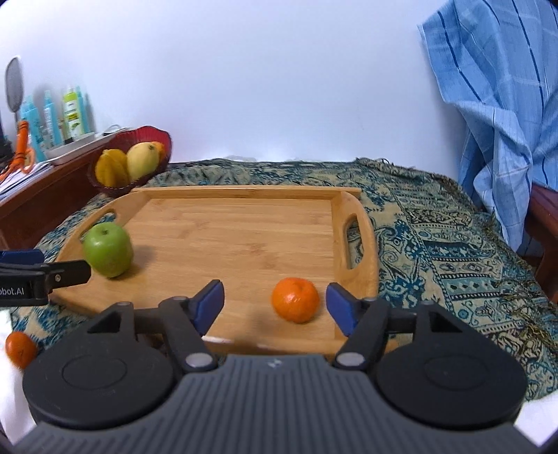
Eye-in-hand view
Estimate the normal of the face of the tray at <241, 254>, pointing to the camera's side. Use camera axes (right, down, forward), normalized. [-0.06, -0.83, -0.55]
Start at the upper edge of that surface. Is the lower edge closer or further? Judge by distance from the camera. Closer.
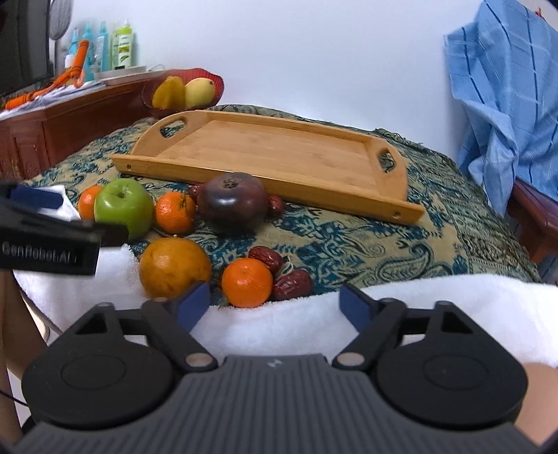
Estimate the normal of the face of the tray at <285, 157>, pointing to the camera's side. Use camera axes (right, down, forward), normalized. [0.10, -0.79, -0.60]
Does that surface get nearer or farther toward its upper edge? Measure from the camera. Farther.
